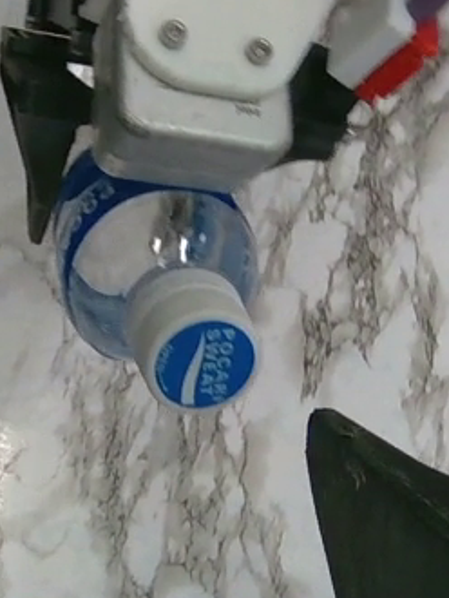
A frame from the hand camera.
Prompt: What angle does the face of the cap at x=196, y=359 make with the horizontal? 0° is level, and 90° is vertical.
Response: 26 degrees

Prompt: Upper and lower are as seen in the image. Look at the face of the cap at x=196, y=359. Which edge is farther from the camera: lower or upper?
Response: the lower edge

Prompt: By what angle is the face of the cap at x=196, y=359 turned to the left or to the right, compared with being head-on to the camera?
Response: 16 degrees to the right

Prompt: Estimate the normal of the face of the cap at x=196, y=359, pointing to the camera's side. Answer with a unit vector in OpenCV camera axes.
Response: (0.28, 0.41, -0.87)

